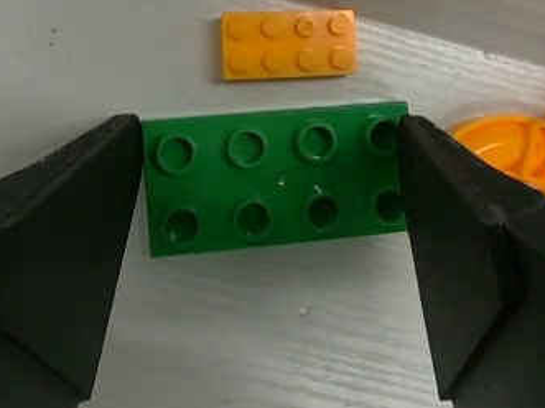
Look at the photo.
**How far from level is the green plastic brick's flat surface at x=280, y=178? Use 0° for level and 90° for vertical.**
3 deg

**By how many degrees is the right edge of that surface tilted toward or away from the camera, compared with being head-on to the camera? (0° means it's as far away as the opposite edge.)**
4 deg away from the camera

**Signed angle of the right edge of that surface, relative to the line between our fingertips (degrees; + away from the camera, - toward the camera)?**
6

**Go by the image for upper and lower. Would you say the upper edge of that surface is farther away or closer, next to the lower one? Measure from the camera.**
closer

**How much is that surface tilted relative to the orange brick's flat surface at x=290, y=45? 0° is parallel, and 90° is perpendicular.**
5 deg

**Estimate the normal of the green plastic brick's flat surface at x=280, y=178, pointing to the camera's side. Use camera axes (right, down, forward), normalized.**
x=0.05, y=0.22, z=-0.97

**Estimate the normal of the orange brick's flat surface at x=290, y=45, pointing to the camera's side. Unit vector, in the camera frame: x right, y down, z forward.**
x=0.10, y=0.16, z=-0.98

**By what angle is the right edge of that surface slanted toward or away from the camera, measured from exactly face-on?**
8 deg away from the camera

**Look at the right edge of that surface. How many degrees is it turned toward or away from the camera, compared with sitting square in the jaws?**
9 deg away from the camera

